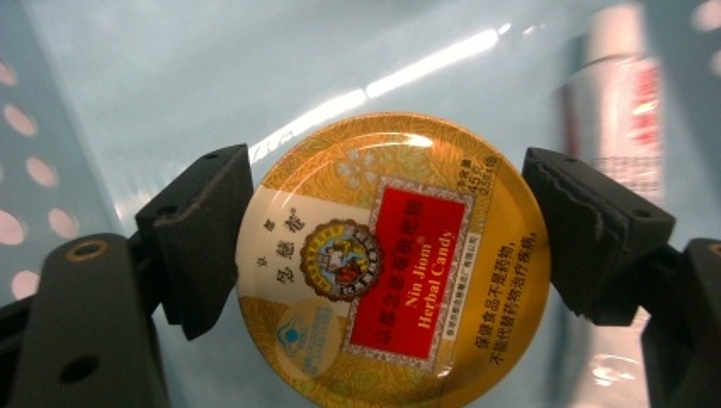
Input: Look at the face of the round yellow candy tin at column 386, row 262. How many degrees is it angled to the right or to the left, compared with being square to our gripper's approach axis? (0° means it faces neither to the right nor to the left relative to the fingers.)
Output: Left by 1 degree
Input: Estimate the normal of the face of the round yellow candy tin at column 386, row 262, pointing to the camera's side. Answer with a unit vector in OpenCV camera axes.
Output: [-0.01, 0.07, -1.00]
